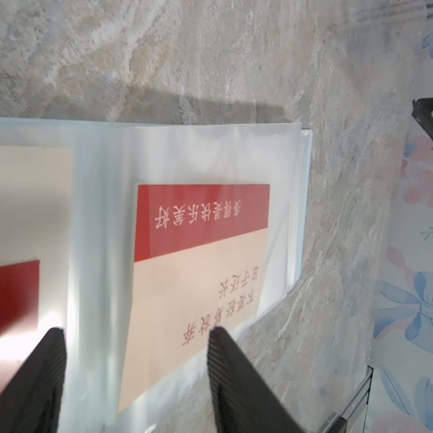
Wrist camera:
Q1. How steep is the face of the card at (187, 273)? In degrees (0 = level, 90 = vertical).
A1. 2°

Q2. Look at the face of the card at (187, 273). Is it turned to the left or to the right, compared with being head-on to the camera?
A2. to the right

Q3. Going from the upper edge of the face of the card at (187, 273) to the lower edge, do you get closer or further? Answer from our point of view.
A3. further

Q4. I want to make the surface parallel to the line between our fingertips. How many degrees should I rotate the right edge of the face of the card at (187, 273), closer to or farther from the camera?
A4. turn it 42° closer to the camera

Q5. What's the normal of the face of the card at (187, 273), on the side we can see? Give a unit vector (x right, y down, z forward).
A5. x=0.83, y=0.21, z=-0.52

